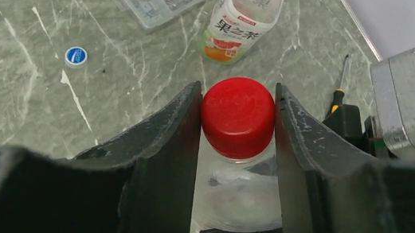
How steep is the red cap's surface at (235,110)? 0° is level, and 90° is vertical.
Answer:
21 degrees
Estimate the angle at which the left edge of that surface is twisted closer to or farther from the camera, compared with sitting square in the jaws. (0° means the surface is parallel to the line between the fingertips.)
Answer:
4 degrees closer to the camera
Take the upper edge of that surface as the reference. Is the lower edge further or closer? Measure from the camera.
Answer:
Closer
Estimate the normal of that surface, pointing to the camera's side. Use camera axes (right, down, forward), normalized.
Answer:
(-0.04, -0.35, -0.94)
